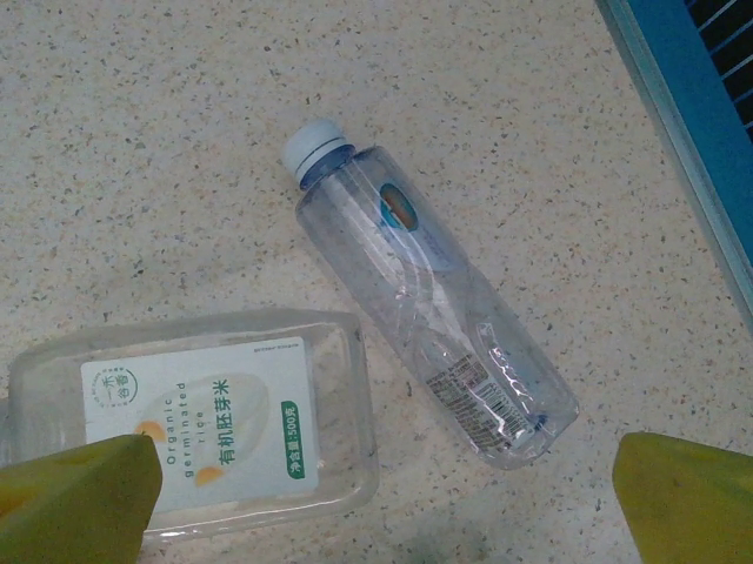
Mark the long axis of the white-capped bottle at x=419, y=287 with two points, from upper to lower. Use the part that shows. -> x=305, y=125 and x=538, y=456
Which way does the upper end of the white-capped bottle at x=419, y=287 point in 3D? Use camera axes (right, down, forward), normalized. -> x=-0.57, y=-0.82, z=0.11
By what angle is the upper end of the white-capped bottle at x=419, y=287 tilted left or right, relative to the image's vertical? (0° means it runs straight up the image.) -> 35 degrees left
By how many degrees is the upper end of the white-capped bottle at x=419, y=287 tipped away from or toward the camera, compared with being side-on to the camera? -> 3 degrees away from the camera
